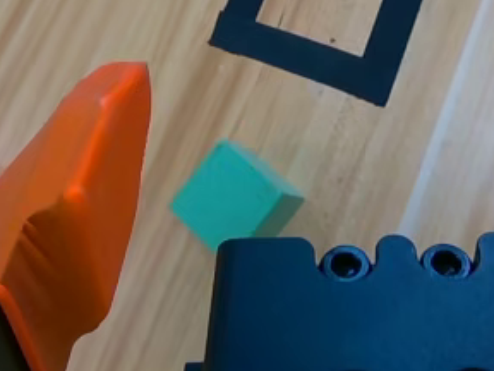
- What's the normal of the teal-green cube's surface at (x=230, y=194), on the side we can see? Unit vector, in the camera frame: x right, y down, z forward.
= x=-0.33, y=-0.09, z=-0.94
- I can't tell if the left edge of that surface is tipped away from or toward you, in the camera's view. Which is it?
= Away.
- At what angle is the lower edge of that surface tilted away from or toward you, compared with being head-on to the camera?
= Toward by 5°.
